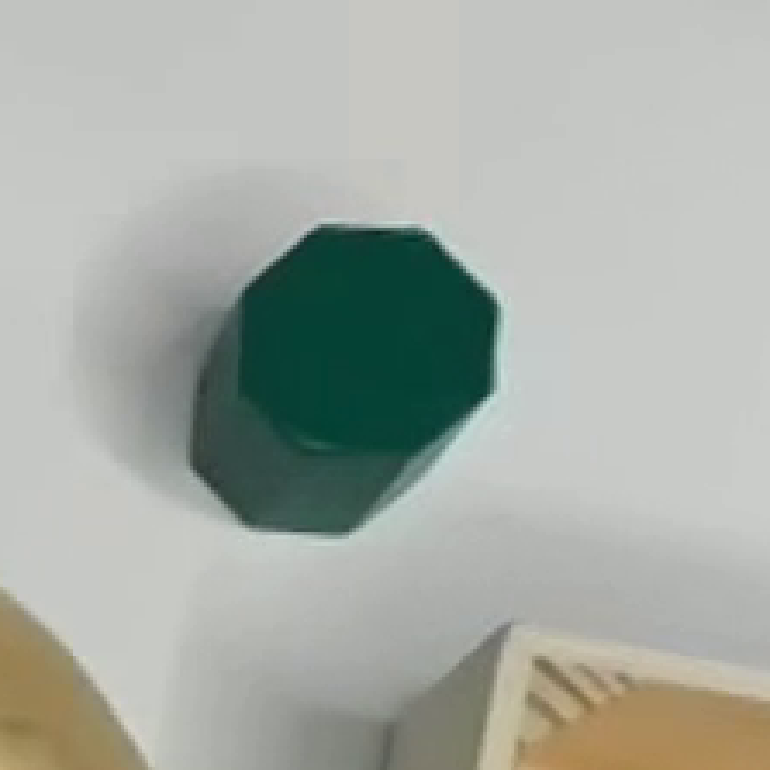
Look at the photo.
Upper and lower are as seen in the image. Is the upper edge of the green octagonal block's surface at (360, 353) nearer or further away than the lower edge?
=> Further away.
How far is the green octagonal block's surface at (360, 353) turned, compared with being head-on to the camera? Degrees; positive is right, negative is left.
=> 10
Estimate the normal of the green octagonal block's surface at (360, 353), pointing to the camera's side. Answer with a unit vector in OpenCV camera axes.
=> (0.18, -0.32, -0.93)
